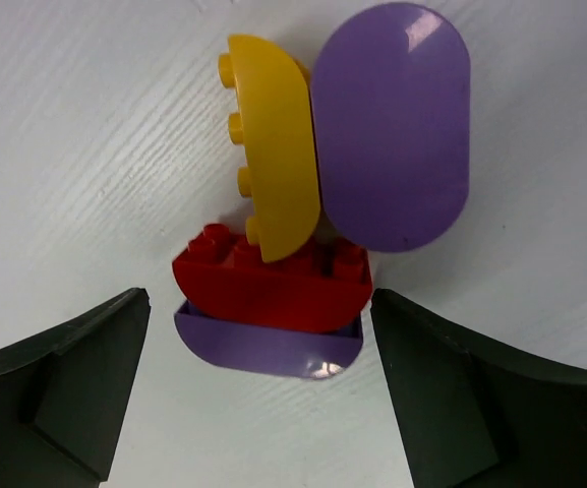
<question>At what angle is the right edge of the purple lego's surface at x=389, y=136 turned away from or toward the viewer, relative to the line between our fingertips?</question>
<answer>toward the viewer by 10°</answer>
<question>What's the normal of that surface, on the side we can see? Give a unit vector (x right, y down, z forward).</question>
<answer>x=-0.11, y=0.37, z=-0.92</answer>
